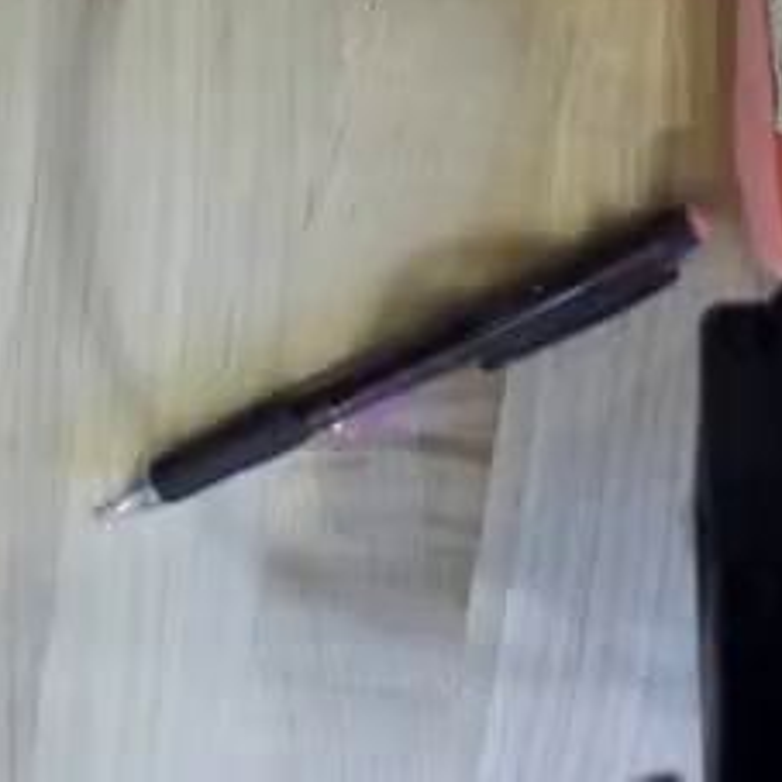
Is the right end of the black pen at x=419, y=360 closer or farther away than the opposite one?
closer
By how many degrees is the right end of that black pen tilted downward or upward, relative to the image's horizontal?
24 deg up
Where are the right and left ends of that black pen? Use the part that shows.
x=705, y=232 and x=94, y=505
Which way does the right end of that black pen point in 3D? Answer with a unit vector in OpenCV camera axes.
x=0.87, y=-0.38, z=-0.31
